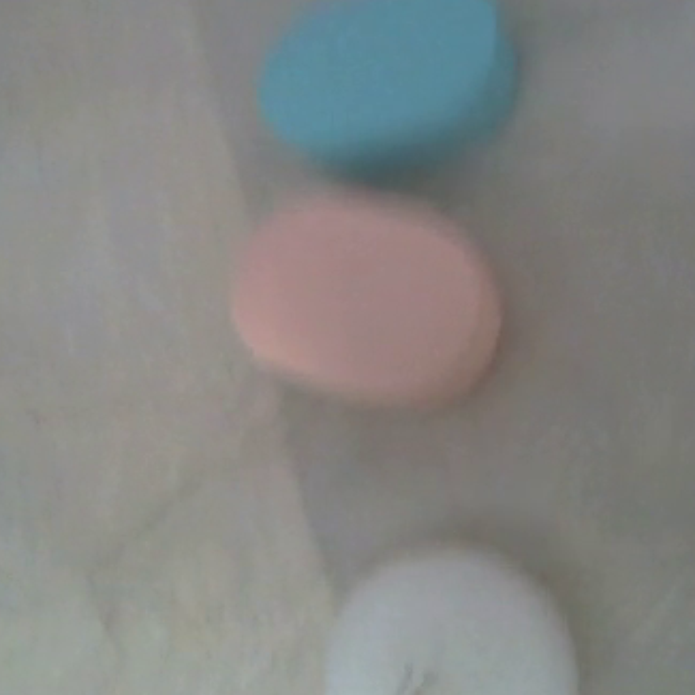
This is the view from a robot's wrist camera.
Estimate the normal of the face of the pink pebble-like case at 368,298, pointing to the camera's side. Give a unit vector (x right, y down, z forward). [-0.45, -0.14, -0.88]
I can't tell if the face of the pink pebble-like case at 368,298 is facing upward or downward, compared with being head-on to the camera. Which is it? upward
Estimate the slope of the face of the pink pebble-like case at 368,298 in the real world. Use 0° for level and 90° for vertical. 3 degrees
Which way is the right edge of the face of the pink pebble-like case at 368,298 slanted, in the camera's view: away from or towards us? towards us
